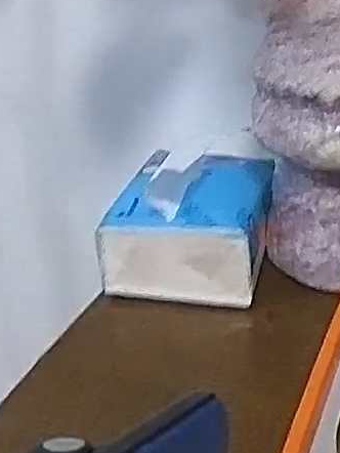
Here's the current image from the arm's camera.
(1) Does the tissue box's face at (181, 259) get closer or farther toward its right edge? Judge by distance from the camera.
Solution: Closer.
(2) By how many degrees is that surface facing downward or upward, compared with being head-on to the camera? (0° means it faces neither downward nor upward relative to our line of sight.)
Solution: 27 degrees downward.
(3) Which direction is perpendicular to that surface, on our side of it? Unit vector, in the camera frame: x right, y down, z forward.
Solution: [-0.24, 0.40, -0.88]
